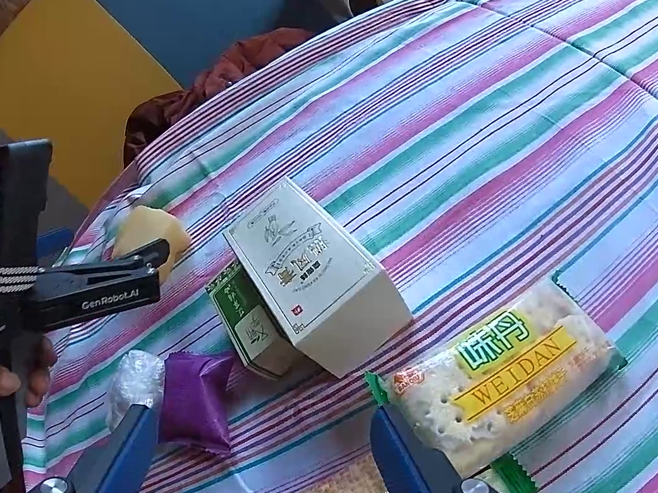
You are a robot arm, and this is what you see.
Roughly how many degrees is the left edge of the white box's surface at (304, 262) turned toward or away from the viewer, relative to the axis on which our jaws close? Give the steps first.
Normal (right, down, forward): (-0.43, -0.51, -0.75)
Line between the fingertips: (0.99, 0.02, 0.17)
Result: Away from the viewer by 34°
